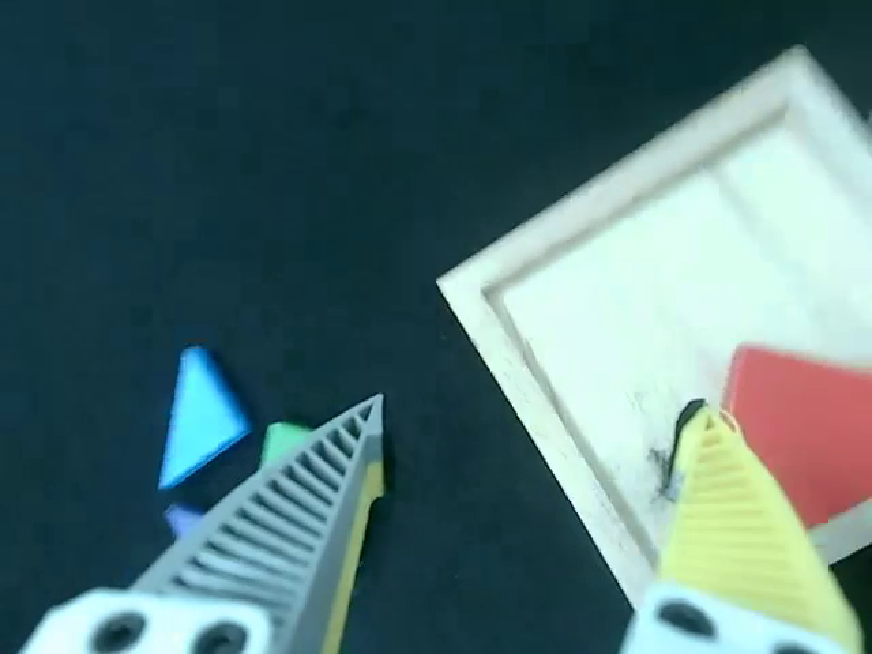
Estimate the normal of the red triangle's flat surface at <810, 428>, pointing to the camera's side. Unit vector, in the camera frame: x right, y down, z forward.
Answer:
[-0.16, -0.10, -0.98]
